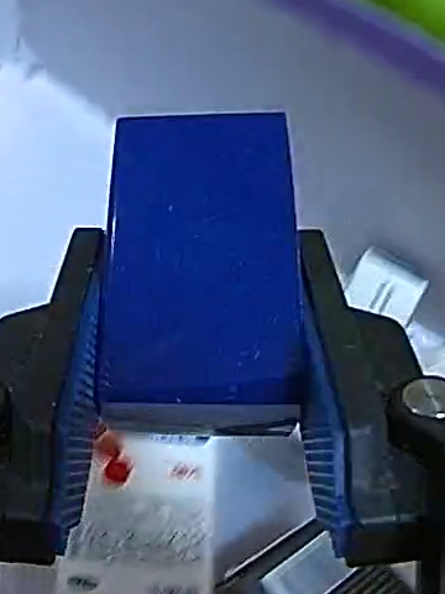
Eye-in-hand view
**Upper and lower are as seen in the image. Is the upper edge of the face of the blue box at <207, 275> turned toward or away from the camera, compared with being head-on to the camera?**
Away.

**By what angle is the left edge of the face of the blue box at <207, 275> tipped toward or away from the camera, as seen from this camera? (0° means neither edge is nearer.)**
5 deg away.

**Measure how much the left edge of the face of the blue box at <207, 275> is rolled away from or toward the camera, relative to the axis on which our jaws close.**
6 deg away.

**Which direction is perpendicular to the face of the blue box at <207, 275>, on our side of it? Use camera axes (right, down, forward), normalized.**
x=-0.06, y=-0.37, z=-0.93

